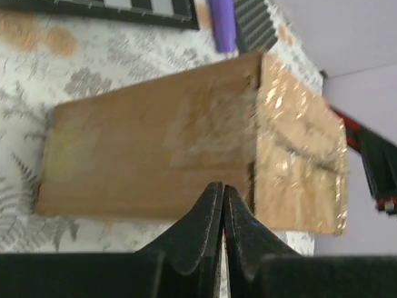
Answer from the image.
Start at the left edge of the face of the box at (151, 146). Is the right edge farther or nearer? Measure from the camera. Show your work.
Normal (right, down, forward): [-0.61, -0.21, -0.76]
Result: Nearer
